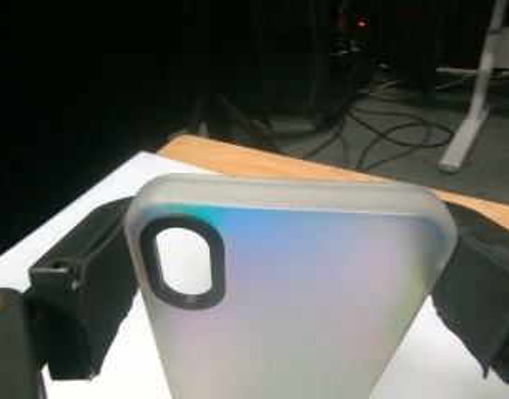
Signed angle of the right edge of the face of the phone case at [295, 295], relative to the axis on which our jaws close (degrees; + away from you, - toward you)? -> -3
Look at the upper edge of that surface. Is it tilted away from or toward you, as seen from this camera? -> toward
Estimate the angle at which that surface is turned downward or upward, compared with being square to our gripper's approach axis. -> 15 degrees down
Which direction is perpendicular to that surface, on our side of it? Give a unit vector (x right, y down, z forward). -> (-0.01, 0.55, -0.84)
